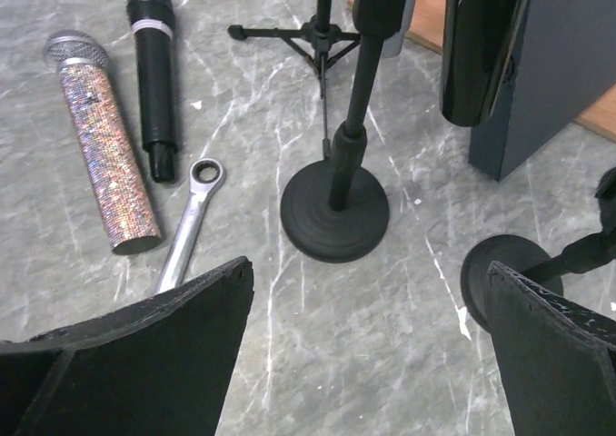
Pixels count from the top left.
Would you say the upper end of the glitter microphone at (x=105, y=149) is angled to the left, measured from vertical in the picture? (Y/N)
Y

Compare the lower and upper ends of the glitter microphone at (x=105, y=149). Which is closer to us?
Lower

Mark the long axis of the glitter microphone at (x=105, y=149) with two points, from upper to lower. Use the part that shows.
(x=66, y=30) and (x=138, y=252)

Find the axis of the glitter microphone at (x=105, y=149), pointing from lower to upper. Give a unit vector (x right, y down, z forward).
(-0.38, -0.88, 0.29)

